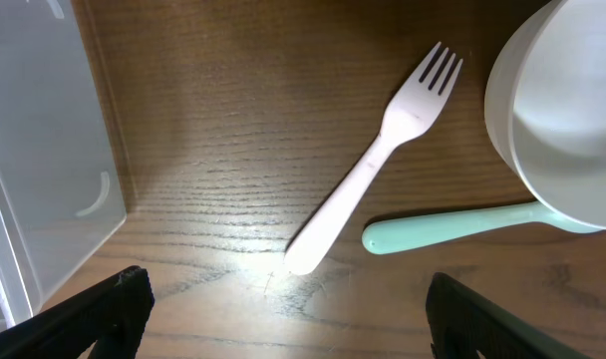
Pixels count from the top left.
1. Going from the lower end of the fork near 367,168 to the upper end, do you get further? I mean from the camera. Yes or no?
no
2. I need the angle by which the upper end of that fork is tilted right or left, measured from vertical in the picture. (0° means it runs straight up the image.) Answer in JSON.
{"direction": "right", "degrees": 37}
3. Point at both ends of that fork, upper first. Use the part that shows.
454,51 and 290,271
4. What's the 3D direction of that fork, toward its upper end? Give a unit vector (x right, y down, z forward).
[0.52, -0.79, -0.32]
